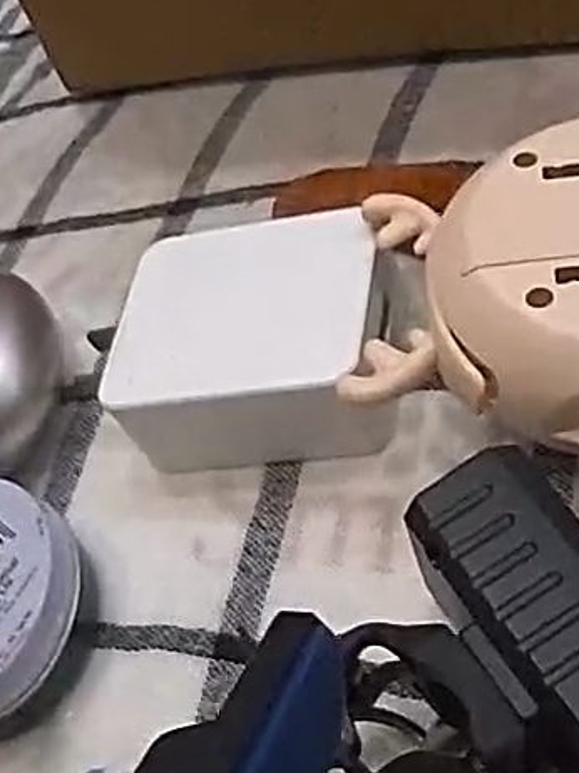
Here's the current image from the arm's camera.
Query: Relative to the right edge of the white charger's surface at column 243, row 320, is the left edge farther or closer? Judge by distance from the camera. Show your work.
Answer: Normal (right, down, forward): x=-0.37, y=-0.57, z=-0.73
Result: farther
